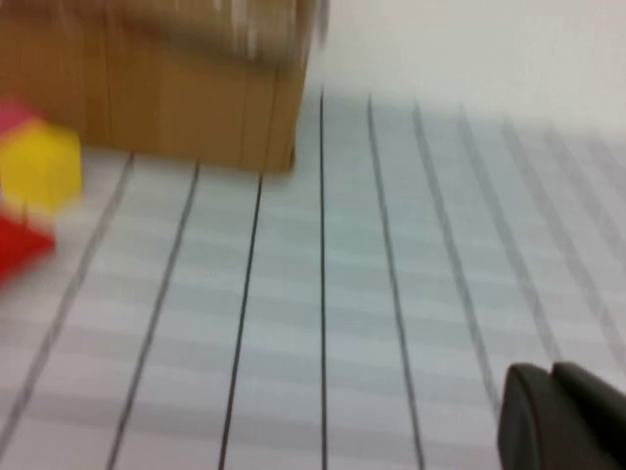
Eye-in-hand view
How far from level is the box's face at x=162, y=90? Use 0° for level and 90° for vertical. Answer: 90°.
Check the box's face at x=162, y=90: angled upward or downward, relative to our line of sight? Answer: Down.
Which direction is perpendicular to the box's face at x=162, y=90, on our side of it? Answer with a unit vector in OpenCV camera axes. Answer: (0.05, 0.63, -0.77)
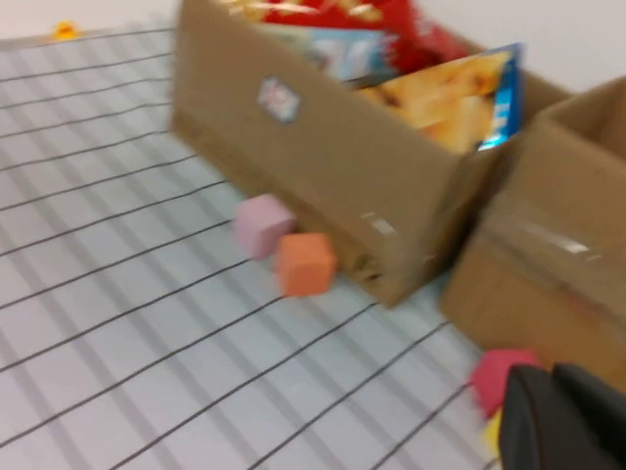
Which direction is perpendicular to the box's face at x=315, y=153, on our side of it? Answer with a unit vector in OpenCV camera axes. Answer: (-0.66, 0.35, -0.66)
